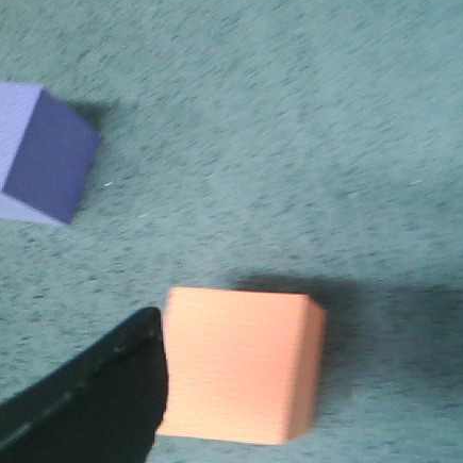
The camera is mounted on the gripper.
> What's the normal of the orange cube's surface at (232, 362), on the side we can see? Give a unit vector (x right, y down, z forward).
[-0.28, -0.27, -0.92]
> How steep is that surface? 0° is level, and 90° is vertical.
1 degree
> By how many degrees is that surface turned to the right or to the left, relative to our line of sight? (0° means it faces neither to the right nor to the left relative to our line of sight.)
to the left by 16 degrees
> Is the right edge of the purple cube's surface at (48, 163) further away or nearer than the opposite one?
further away
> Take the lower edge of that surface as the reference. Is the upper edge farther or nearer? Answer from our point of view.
nearer
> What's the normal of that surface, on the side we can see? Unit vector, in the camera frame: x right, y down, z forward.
[0.95, 0.14, -0.28]
